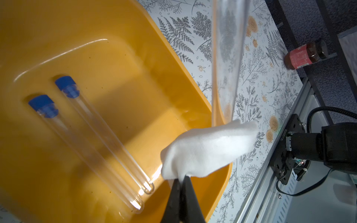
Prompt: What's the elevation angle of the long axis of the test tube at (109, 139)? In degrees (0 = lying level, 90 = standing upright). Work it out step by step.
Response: Ends: upper (59, 77); lower (152, 192)
Axis, lower to upper (right, down, forward): (-0.56, -0.81, -0.18)
Up: (0.46, -0.15, -0.88)
Result: 2°.

